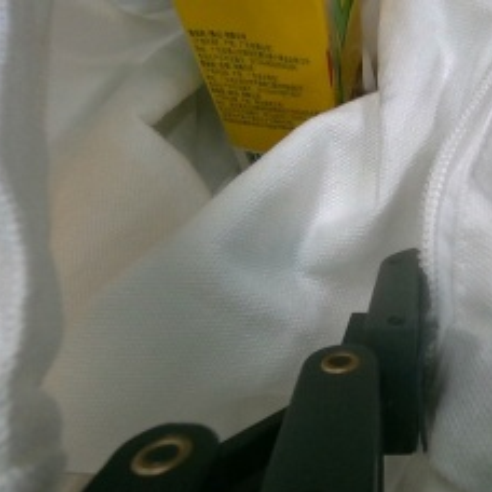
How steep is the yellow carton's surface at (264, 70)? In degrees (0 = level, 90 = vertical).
89 degrees

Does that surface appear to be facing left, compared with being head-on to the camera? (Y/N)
Y

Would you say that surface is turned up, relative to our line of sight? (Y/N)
N

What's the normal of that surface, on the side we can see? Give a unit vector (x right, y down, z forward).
(-0.26, 0.84, -0.48)

